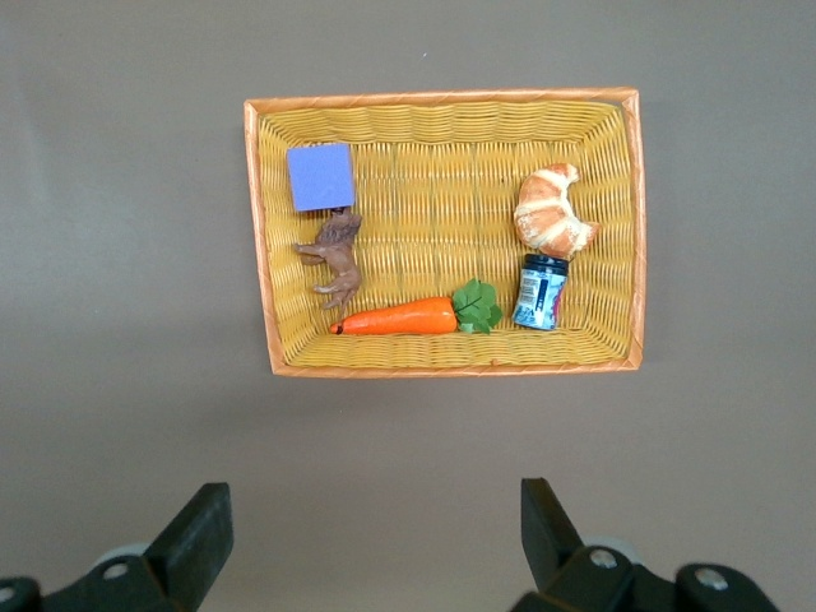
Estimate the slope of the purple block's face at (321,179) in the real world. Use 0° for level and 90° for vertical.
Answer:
4 degrees
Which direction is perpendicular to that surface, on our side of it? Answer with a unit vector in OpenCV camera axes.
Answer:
[0.00, 0.19, -0.98]
